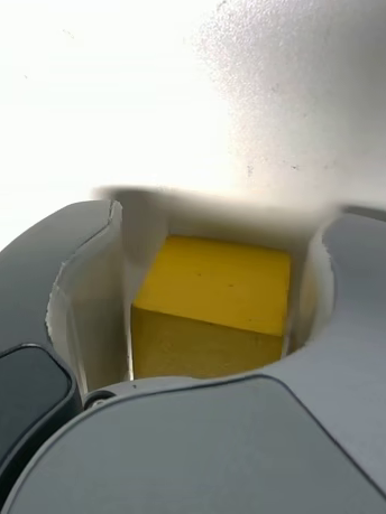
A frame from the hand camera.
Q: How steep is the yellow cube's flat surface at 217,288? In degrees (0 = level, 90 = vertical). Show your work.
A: Normal (right, down, forward): [0.04, -0.84, -0.54]
Up: [-0.22, 0.54, -0.81]
Result: 89°.
